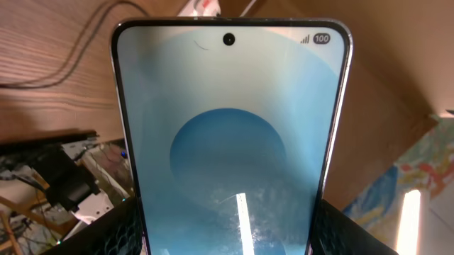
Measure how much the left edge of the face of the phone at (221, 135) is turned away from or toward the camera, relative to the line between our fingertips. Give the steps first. Normal (right, down, forward): (-0.01, 0.35, -0.94)
Line between the fingertips: (1.00, 0.01, 0.00)
Result: 0°
